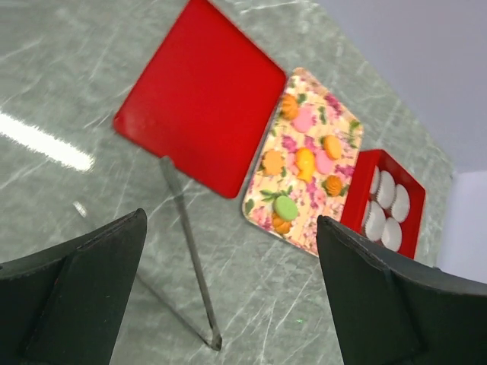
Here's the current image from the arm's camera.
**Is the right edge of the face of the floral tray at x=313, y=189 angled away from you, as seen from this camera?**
Yes.

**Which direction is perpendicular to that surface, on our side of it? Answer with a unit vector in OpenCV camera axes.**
[0.55, -0.06, -0.83]

